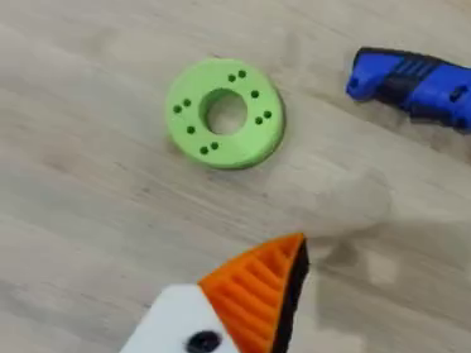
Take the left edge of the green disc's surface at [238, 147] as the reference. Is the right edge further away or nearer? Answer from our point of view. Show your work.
Normal (right, down, forward): x=-0.22, y=-0.14, z=-0.97
Result: nearer
